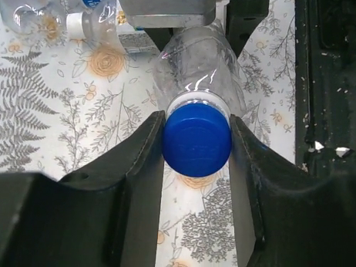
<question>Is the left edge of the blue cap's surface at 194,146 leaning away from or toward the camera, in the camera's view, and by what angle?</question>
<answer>Away by 1°.</answer>
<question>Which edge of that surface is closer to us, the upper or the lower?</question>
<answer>Upper.</answer>
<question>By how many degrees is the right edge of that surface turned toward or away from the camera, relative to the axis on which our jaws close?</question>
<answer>Away by 1°.</answer>
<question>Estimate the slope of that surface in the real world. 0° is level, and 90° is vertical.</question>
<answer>37°.</answer>
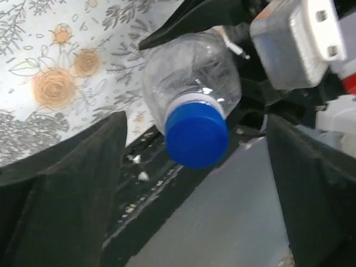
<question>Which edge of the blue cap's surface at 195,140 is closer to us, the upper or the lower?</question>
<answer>Upper.</answer>
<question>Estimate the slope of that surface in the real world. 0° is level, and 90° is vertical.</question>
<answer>40°.</answer>
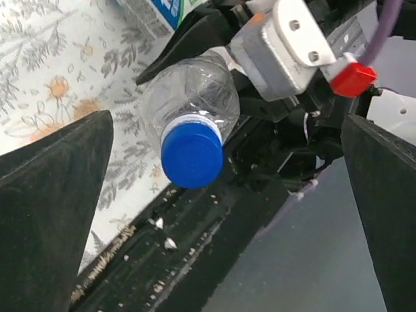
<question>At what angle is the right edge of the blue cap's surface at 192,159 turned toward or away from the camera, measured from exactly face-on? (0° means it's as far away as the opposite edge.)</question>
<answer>Away by 4°.</answer>
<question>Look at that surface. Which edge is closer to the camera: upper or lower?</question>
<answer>Upper.</answer>
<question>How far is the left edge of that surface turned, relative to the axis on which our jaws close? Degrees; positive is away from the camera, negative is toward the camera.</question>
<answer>-9</answer>
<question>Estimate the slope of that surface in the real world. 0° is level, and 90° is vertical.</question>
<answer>38°.</answer>
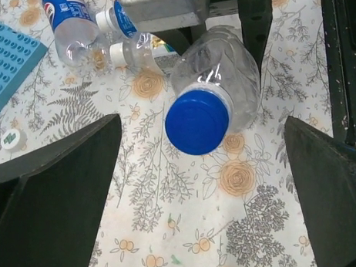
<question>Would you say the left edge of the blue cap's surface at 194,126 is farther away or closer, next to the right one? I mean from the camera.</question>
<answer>Farther away.</answer>
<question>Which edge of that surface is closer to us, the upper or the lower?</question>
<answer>Upper.</answer>
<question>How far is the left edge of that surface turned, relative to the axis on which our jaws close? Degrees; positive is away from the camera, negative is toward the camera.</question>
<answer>13</answer>
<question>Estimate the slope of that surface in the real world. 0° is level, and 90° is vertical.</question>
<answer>39°.</answer>
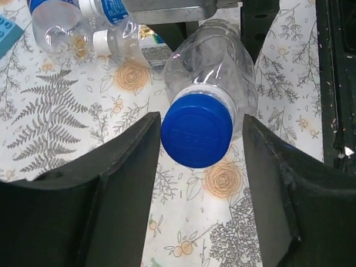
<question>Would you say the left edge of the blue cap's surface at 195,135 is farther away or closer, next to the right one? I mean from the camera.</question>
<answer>Farther away.</answer>
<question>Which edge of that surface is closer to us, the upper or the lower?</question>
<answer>Upper.</answer>
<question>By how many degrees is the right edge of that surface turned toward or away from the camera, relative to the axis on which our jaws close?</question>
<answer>Toward by 7°.</answer>
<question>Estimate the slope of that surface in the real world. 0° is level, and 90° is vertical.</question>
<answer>38°.</answer>
